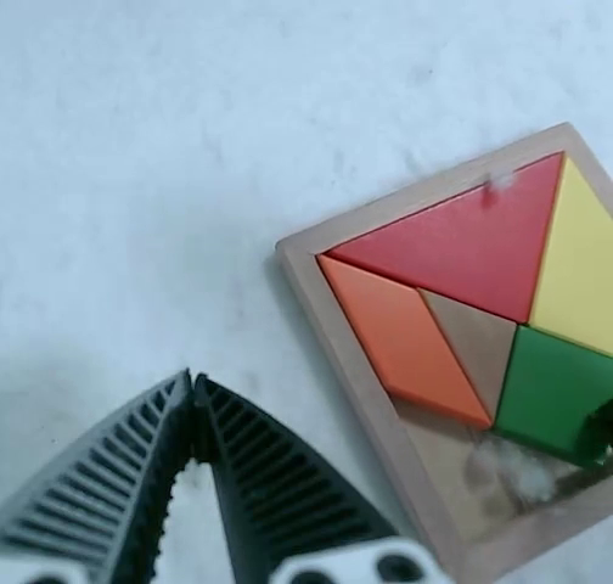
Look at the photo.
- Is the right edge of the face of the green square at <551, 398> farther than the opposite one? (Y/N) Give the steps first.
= Normal (right, down, forward): x=0.17, y=-0.26, z=-0.95
Result: Y
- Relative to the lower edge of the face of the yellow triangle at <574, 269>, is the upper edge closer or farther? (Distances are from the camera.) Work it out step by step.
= Normal (right, down, forward): x=0.19, y=-0.29, z=-0.94
Result: Farther.
